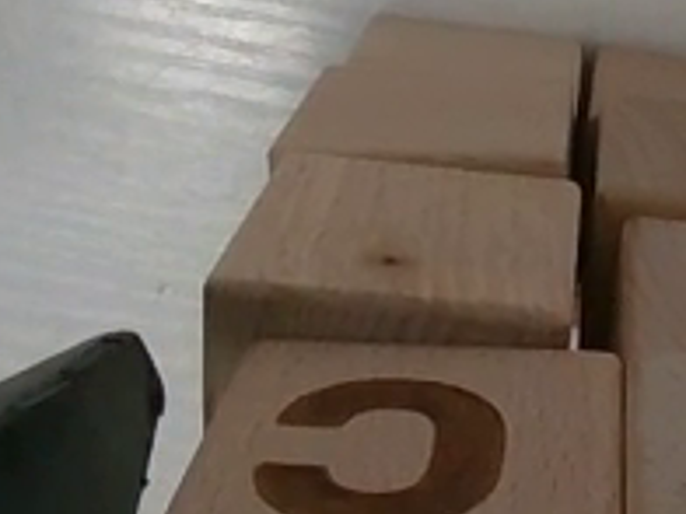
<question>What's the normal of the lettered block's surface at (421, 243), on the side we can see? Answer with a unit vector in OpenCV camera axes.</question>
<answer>[0.01, -0.88, -0.47]</answer>
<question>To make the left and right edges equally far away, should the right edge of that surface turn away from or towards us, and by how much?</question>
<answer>Turn it towards us by 4 degrees</answer>
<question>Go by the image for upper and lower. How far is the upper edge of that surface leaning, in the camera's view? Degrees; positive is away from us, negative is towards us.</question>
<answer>63</answer>
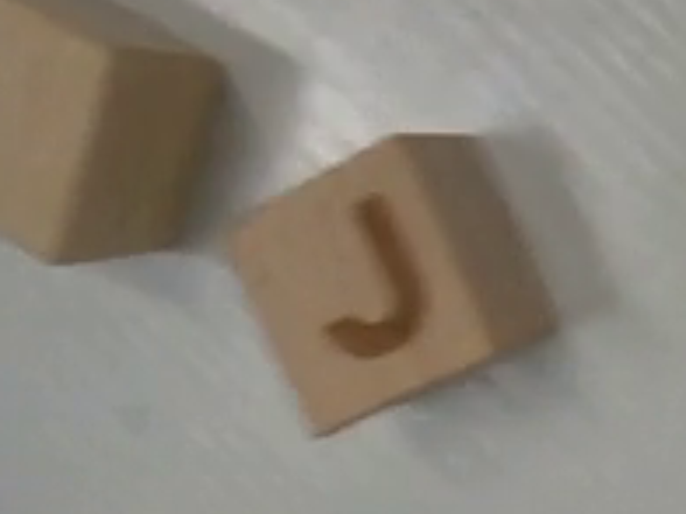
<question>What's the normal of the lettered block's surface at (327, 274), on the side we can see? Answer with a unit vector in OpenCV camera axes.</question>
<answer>[-0.40, 0.07, -0.92]</answer>
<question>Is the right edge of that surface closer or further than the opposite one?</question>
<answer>Closer</answer>
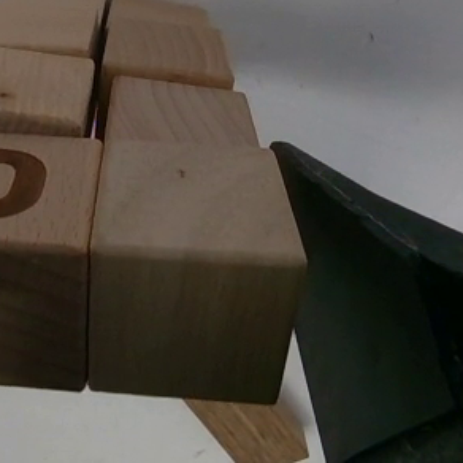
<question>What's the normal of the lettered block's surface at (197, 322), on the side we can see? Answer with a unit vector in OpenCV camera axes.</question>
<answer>[0.14, 0.56, -0.82]</answer>
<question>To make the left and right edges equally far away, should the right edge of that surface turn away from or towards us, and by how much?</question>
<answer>Turn it towards us by 6 degrees</answer>
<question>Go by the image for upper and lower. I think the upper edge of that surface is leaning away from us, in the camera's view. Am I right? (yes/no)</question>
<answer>No</answer>
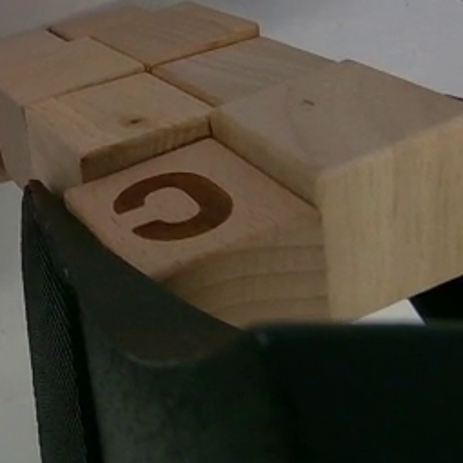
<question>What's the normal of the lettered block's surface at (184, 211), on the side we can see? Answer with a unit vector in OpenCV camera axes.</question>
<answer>[-0.07, -0.78, -0.62]</answer>
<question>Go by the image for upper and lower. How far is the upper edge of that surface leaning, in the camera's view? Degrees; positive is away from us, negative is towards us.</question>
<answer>54</answer>
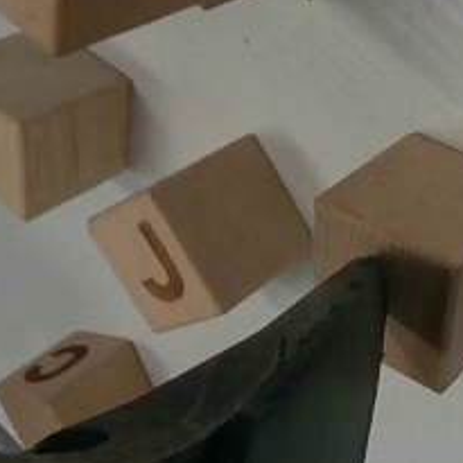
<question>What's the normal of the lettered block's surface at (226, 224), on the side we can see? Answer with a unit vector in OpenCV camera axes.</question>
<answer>[0.50, -0.20, -0.85]</answer>
